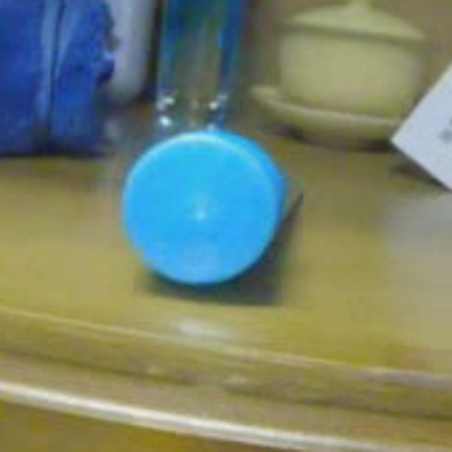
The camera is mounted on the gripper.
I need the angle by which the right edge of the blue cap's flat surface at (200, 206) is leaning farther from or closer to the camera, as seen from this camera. 4° closer
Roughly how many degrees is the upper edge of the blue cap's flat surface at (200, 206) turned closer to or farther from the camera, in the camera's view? 13° closer
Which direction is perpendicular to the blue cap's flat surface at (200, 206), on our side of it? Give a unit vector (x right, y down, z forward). [-0.03, 0.25, -0.97]
